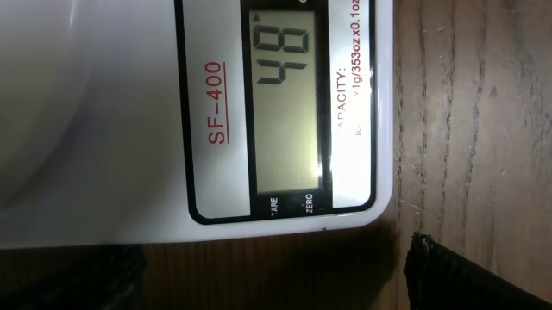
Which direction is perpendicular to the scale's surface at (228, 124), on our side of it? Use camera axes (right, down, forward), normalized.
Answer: (0.13, 0.08, -0.99)
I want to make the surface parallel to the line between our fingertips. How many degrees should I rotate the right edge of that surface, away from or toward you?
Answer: turn it toward me by 8°
